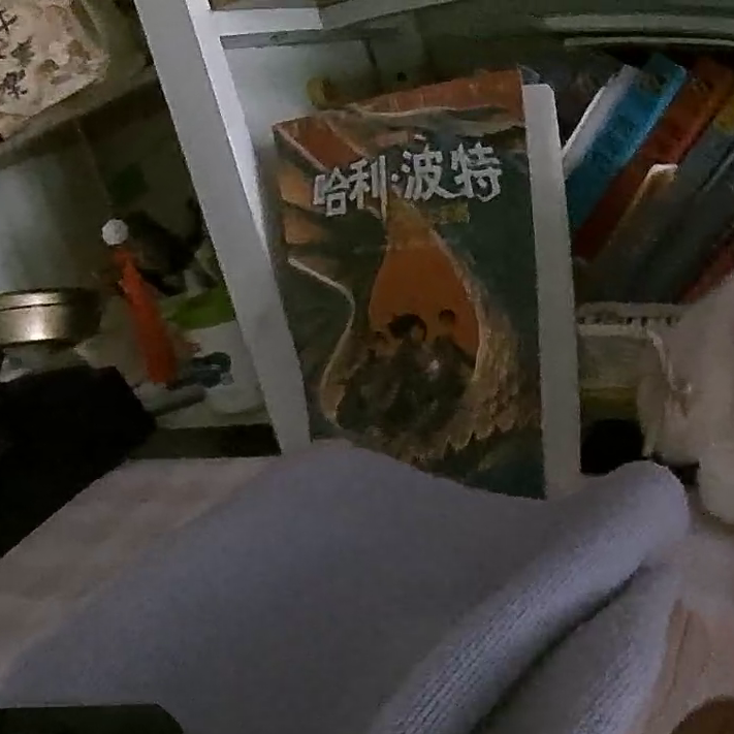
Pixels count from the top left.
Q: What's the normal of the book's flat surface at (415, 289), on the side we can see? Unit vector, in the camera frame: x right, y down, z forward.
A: [-0.65, 0.17, -0.74]
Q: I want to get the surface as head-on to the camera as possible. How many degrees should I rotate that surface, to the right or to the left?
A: turn it 37 degrees right
